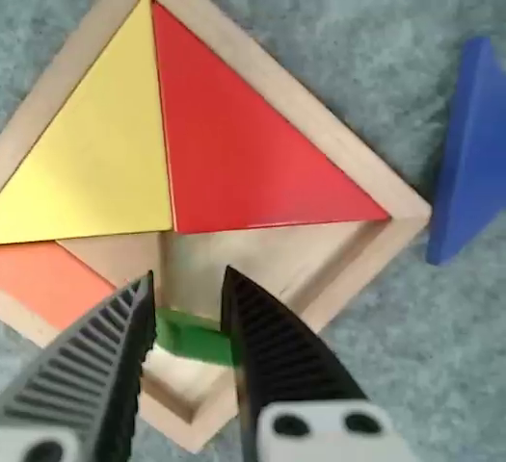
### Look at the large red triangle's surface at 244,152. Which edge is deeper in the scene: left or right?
right

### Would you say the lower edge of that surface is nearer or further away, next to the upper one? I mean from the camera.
further away

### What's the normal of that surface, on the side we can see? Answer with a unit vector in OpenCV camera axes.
(0.16, 0.32, -0.93)

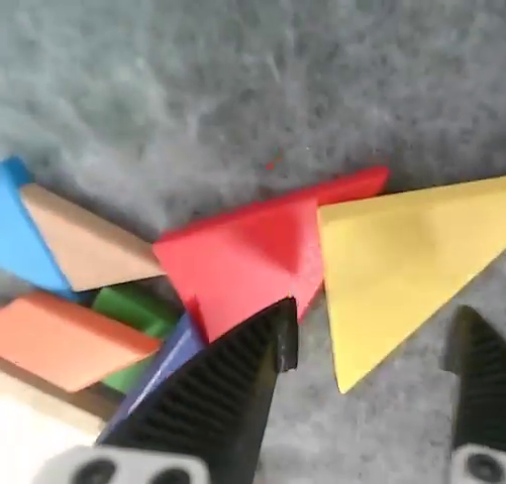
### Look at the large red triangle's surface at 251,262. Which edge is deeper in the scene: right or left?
left

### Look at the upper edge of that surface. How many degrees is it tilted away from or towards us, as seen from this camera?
towards by 29°

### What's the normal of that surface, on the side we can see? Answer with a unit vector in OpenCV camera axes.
(-0.18, 0.43, -0.88)

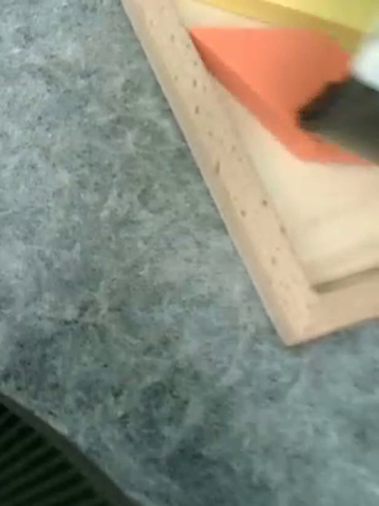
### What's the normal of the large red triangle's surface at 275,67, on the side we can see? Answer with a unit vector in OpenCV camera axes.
(0.29, -0.31, -0.91)

